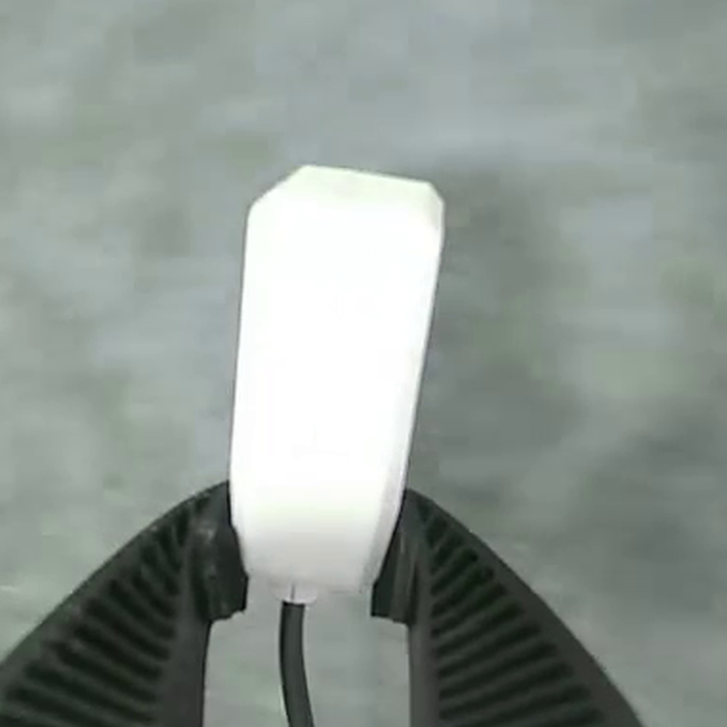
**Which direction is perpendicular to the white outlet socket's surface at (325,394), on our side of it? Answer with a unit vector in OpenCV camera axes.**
[-0.02, 0.29, -0.96]

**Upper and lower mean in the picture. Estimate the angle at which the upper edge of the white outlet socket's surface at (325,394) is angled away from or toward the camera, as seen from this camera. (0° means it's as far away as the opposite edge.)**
Toward by 19°.

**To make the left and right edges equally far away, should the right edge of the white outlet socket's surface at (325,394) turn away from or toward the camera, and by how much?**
Turn it away from the camera by 4°.

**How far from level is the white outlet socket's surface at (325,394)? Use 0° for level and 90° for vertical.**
10°.

